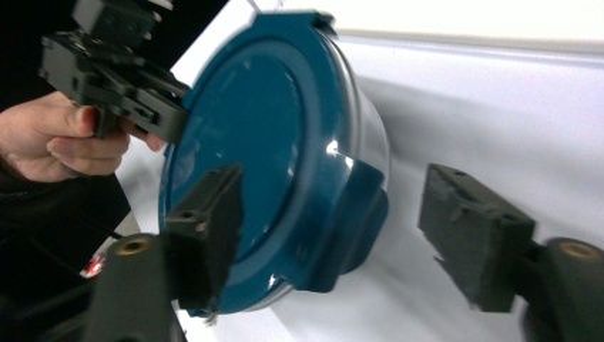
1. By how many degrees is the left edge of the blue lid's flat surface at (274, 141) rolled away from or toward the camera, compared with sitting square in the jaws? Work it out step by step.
Normal (right, down, forward): [-0.69, -0.22, -0.69]
Line between the fingertips: [1.00, 0.01, 0.01]
Result: 44 degrees away
